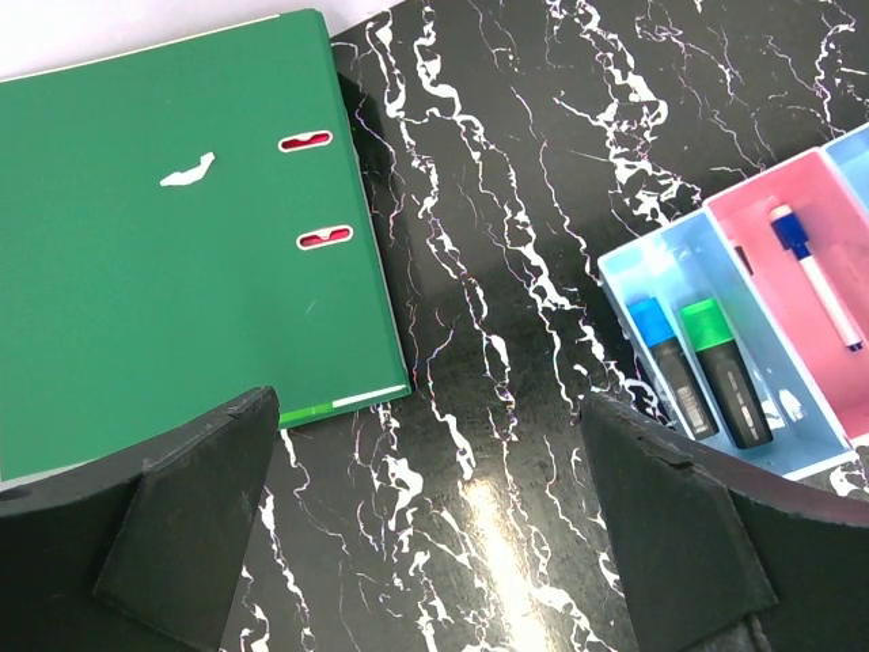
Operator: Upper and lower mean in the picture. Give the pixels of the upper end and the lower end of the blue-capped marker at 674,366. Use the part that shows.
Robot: 642,300 and 709,436
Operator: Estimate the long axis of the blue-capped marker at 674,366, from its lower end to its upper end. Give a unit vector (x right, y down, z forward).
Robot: (-0.41, -0.90, 0.10)
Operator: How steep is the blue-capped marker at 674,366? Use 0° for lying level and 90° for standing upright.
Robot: 8°
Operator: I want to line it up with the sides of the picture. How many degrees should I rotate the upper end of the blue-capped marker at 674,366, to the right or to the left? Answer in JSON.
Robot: {"turn": "right", "degrees": 26}
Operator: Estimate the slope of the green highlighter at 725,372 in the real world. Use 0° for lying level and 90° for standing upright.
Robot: 7°
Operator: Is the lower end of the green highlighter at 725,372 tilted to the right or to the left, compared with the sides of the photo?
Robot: Right
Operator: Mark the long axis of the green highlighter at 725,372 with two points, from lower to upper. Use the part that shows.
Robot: 757,446 and 696,303
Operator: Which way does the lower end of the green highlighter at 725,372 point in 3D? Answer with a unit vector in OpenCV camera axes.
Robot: (0.36, 0.93, -0.11)
